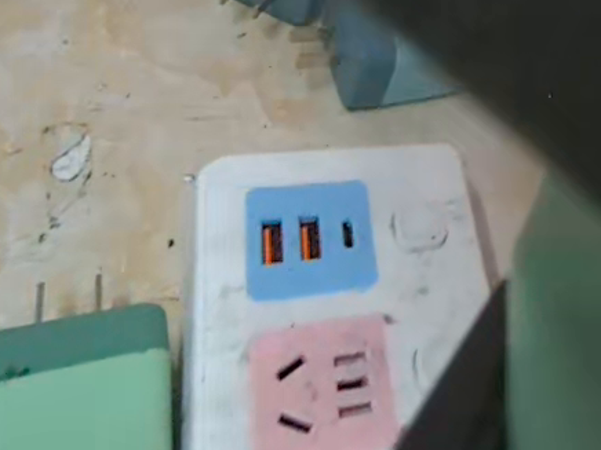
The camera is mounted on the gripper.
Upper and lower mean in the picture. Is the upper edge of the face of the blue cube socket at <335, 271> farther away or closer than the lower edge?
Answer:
Farther away
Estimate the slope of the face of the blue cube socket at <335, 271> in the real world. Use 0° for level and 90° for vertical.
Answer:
1 degree
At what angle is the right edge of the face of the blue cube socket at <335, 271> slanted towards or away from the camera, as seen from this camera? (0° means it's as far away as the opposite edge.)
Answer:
Away by 12 degrees
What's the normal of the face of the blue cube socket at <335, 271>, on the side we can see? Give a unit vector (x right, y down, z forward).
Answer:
[0.15, -0.59, -0.79]
